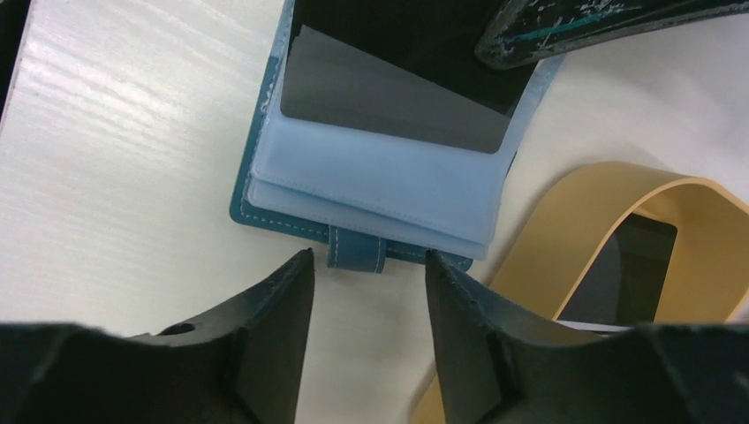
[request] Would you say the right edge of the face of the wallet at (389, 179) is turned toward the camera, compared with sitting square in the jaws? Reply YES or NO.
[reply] NO
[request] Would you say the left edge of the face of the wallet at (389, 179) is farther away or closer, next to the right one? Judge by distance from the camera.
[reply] closer
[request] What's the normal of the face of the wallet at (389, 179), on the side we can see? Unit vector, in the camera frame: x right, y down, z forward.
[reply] (0.29, 0.17, -0.94)
